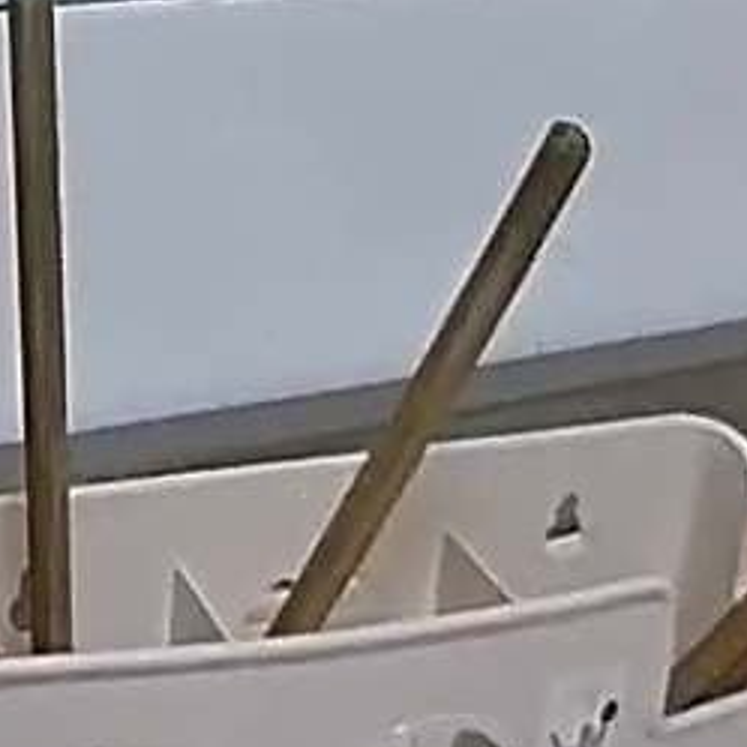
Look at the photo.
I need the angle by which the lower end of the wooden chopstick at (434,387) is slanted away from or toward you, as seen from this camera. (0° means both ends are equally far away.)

away by 18 degrees

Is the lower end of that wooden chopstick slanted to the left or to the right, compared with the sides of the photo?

left

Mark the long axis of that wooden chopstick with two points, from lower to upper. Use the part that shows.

(283,643) and (577,127)

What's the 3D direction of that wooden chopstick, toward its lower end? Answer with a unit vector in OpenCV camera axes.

(-0.47, 0.83, 0.31)

